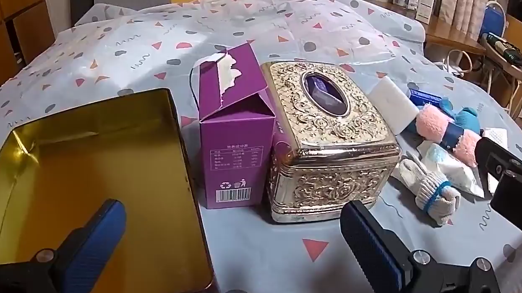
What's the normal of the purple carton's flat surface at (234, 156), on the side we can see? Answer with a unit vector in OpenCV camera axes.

(0.22, 0.67, -0.71)

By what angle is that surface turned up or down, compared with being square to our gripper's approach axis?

Down by 22 deg.

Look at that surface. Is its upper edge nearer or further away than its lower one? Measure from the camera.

Nearer.

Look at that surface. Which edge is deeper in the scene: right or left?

The right edge.

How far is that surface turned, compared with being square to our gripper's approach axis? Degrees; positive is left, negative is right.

-8

